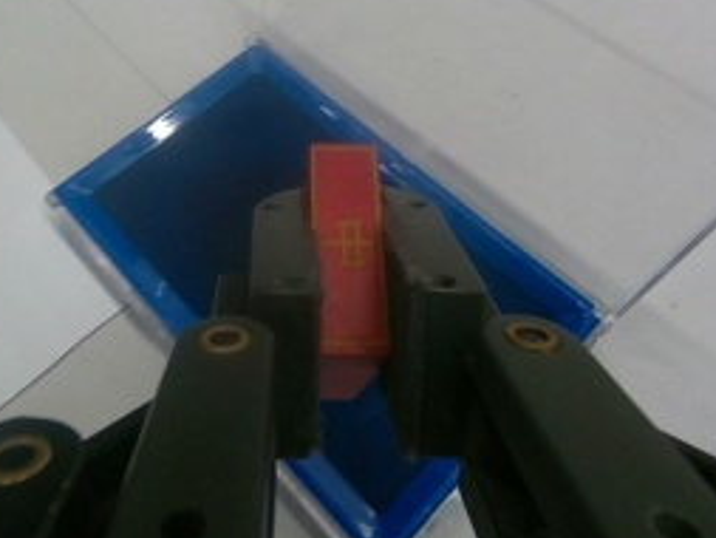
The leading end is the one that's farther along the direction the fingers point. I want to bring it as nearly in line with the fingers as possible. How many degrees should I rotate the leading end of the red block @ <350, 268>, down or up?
turn it 46 deg down

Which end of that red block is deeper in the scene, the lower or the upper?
the upper end

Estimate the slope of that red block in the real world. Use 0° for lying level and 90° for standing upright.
2 deg

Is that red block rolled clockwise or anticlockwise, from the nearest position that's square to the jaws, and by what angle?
1 deg anticlockwise

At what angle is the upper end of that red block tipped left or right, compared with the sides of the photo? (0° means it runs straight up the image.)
3 deg left

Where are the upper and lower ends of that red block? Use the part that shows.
<343, 144> and <358, 397>

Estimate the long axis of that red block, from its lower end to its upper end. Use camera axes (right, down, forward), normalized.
(-0.06, -0.94, 0.35)

